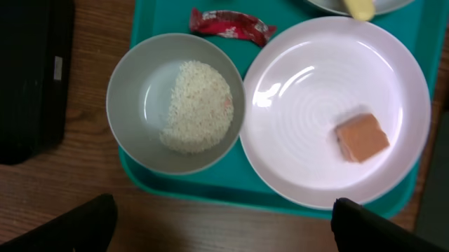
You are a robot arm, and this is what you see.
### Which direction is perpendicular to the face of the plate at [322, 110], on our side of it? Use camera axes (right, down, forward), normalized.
(-0.02, 0.06, -1.00)

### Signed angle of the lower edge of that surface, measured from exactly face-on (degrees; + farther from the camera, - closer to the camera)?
0

